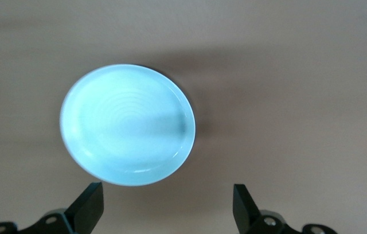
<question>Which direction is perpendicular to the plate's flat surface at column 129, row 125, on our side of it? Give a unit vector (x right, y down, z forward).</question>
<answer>[0.04, 0.36, -0.93]</answer>
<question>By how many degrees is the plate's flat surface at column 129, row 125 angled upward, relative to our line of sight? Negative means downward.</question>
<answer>-24</answer>
